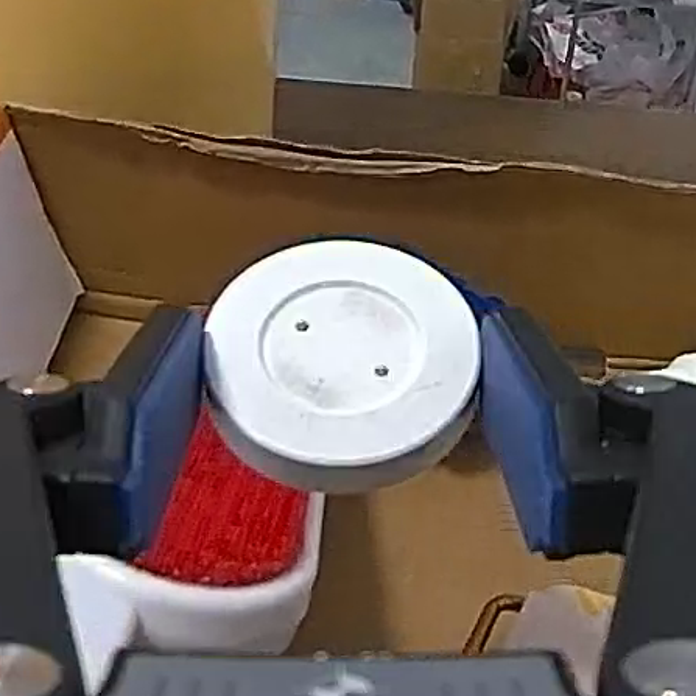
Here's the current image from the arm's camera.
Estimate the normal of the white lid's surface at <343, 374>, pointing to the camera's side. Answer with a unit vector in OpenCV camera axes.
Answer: [0.00, -0.50, -0.87]
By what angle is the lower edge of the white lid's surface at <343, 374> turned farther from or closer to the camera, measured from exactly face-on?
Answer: closer by 29°
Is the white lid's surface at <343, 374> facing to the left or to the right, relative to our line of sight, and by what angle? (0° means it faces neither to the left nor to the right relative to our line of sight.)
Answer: 0°
